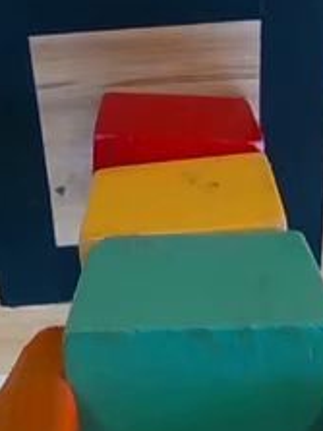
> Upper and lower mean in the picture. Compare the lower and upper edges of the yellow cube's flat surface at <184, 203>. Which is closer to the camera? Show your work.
Normal (right, down, forward): [-0.10, -0.90, -0.43]
Result: The lower edge
